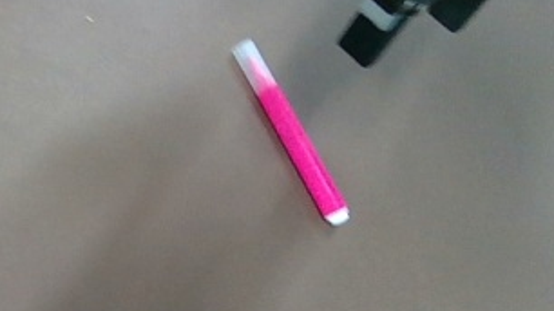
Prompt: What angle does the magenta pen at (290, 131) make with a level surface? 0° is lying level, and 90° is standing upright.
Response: 2°

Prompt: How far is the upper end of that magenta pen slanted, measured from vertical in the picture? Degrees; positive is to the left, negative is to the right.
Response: 29

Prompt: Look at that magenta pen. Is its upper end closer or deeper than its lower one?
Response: deeper

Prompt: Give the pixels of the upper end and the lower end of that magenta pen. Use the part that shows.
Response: (240, 42) and (342, 224)

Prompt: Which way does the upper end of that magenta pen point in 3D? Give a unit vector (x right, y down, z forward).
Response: x=-0.46, y=-0.88, z=0.12

